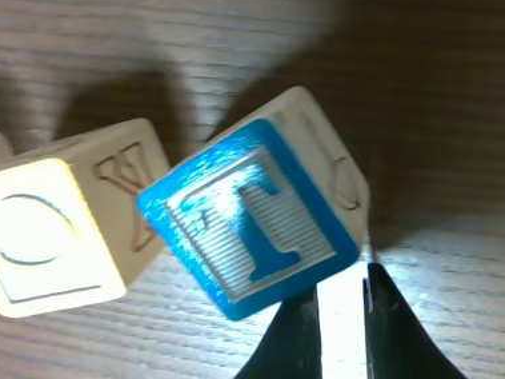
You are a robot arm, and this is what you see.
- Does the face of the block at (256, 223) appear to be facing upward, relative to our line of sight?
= no
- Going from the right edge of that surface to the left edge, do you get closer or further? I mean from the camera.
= further
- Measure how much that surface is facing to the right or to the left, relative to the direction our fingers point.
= 1 degree to the left
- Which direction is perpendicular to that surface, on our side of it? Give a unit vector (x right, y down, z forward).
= x=-0.19, y=0.32, z=-0.93
